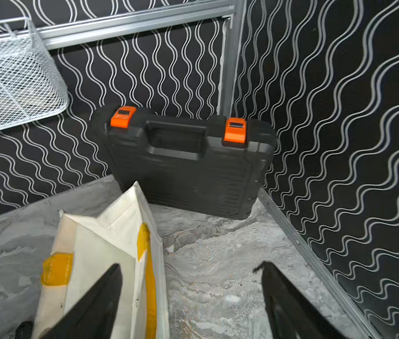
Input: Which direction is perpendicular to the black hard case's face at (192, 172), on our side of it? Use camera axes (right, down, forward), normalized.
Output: x=-0.17, y=0.74, z=-0.65
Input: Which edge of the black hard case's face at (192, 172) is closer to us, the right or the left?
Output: Right
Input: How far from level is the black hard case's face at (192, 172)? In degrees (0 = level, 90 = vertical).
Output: 90°
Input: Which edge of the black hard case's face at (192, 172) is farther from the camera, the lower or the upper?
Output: Lower
